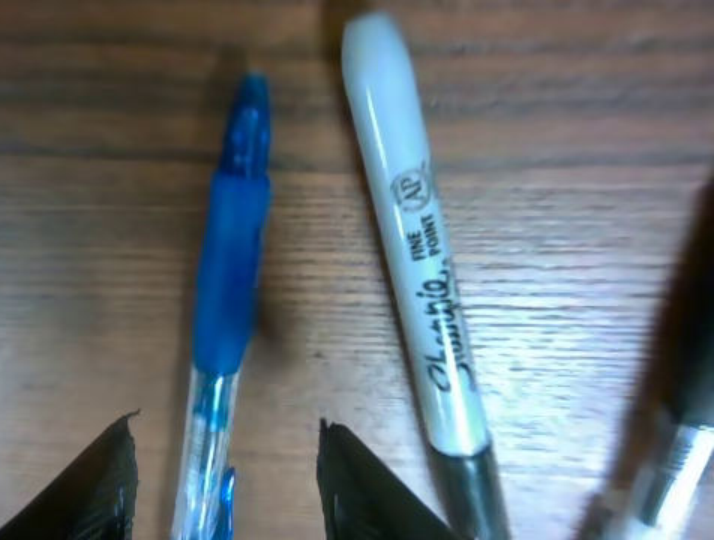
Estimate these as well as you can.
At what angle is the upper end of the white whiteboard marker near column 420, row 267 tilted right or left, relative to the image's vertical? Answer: left by 13°
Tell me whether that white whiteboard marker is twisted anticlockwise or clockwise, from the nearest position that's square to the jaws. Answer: anticlockwise
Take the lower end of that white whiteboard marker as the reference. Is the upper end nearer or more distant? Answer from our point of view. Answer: nearer
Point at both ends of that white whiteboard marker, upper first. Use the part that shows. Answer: column 360, row 17 and column 482, row 539
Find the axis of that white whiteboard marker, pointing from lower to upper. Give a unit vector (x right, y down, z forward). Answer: [-0.24, -0.89, -0.38]
